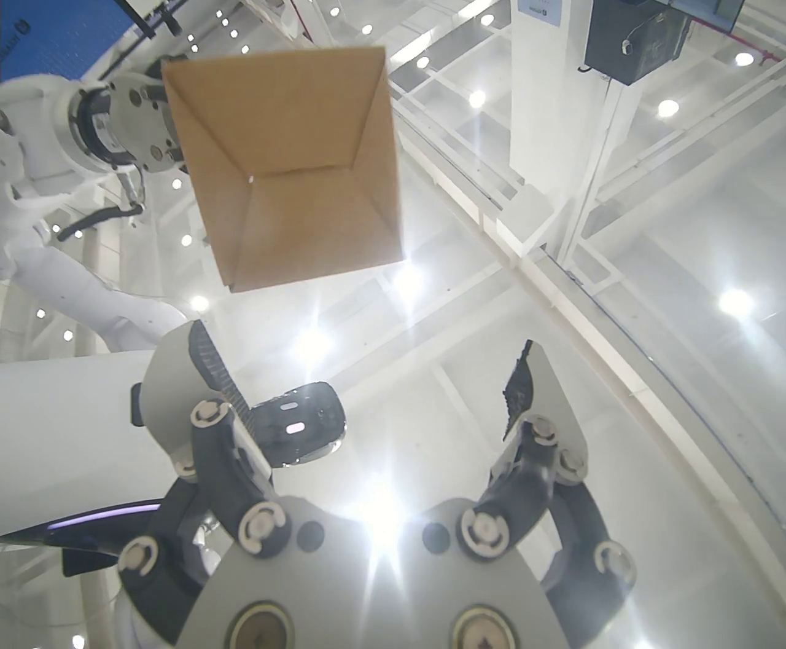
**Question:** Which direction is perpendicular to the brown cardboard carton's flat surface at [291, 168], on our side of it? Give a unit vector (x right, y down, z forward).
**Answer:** (0.30, 0.33, -0.90)

